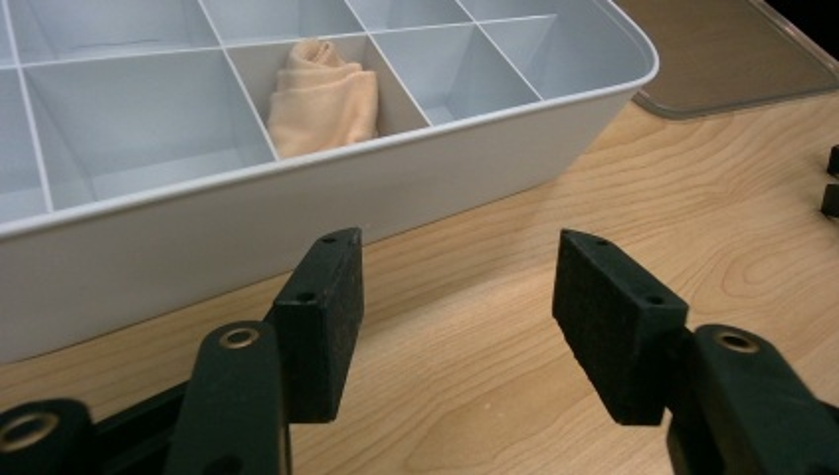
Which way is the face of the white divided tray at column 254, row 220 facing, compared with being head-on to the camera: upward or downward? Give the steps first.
Normal (right, down, forward): [0.45, 0.84, -0.29]
Result: Downward.
